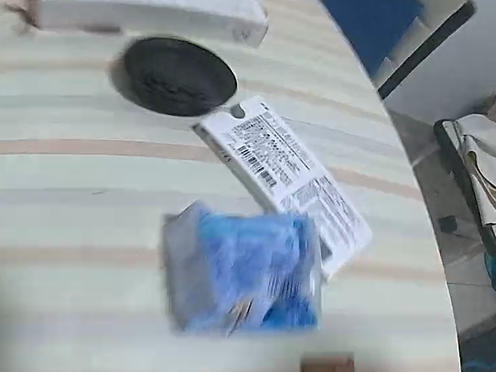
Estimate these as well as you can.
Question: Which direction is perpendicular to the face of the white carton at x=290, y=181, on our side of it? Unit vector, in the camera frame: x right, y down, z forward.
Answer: (0.43, -0.52, -0.74)

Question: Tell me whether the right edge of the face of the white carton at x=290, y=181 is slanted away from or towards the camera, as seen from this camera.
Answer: away from the camera

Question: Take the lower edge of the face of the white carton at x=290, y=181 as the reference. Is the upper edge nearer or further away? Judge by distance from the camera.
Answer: further away

